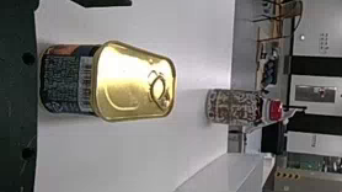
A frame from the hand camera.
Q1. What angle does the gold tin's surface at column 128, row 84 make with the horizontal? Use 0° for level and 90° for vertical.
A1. 1°

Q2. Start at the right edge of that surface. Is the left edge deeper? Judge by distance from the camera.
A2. no

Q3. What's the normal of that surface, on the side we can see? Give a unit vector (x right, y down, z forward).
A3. (0.88, 0.05, -0.47)

